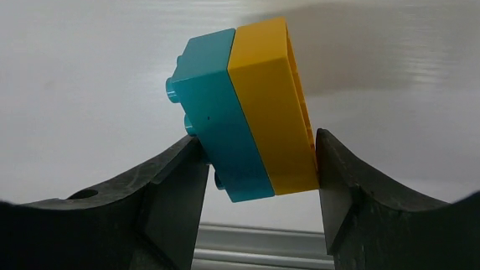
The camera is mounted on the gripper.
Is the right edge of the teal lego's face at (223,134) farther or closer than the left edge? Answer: Closer.
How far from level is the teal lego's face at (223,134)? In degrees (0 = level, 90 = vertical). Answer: 9 deg.
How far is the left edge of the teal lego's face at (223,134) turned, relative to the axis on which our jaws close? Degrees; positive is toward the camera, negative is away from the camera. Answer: 0
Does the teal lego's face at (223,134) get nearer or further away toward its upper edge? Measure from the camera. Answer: Nearer.
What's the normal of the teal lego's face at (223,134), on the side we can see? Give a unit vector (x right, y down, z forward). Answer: [-0.10, 0.64, -0.76]
